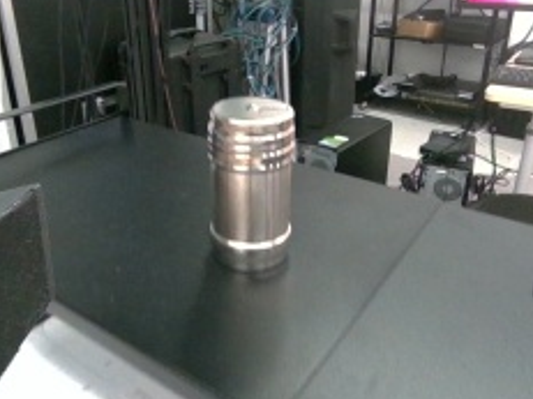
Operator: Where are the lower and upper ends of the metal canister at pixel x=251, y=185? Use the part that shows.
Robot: x=249, y=273 and x=252, y=97
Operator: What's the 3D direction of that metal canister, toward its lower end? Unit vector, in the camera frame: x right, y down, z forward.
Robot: x=-0.03, y=0.89, z=0.45
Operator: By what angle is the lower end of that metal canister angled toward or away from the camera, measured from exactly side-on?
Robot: Away by 26 deg.
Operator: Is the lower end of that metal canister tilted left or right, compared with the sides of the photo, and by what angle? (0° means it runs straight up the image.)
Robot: Left by 1 deg.
